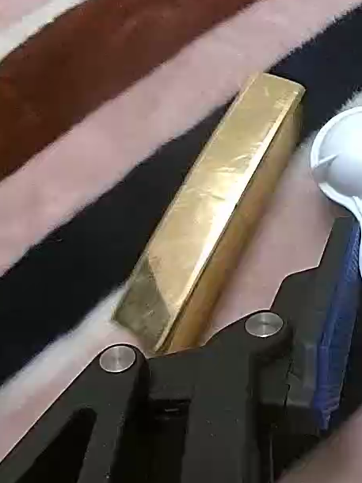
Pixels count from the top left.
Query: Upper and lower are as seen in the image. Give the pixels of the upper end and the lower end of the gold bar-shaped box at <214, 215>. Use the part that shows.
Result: <293, 80> and <144, 351>
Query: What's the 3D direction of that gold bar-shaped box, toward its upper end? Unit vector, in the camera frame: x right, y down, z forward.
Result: (0.50, -0.86, 0.14)
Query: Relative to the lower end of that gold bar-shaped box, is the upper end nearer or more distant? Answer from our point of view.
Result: more distant
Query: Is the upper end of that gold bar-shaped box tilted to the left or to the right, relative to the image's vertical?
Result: to the right
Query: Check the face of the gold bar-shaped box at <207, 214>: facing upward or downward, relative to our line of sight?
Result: upward
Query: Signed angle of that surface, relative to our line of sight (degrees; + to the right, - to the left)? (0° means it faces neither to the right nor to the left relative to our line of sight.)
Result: -18
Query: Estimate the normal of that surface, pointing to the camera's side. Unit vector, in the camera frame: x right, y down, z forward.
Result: (-0.34, -0.32, -0.88)
